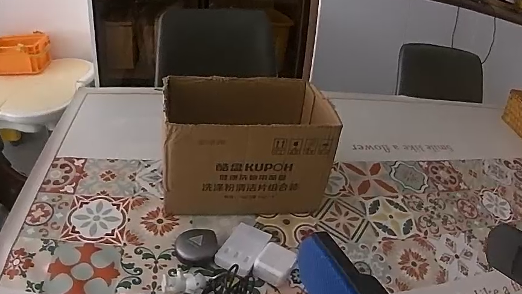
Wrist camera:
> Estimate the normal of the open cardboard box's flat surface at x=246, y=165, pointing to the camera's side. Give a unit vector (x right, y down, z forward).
x=0.20, y=0.57, z=-0.80
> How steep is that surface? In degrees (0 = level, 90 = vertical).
90 degrees.
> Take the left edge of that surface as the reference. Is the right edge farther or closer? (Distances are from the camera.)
Farther.
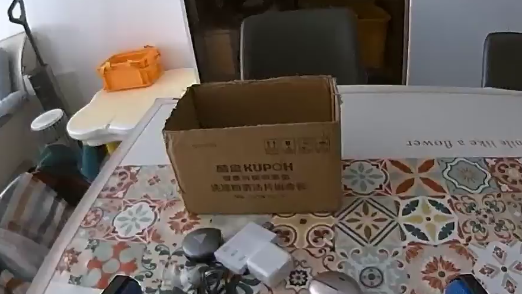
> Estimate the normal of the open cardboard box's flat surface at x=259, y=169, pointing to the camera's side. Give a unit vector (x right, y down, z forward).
x=-0.09, y=0.57, z=-0.82
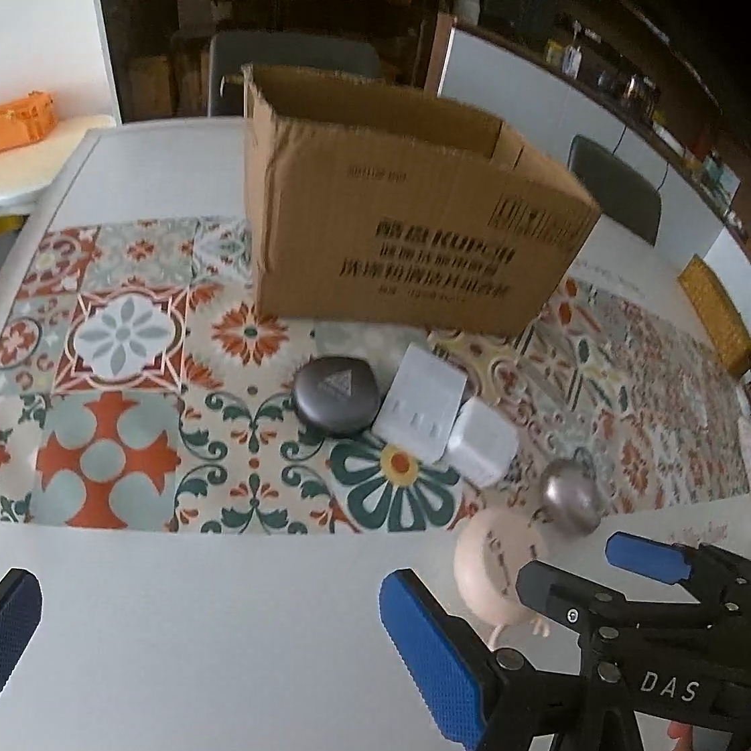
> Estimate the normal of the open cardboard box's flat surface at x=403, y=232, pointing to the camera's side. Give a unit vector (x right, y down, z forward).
x=0.20, y=0.84, z=-0.51
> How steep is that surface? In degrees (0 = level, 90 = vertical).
89 degrees.
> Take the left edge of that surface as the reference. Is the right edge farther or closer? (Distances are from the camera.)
Farther.
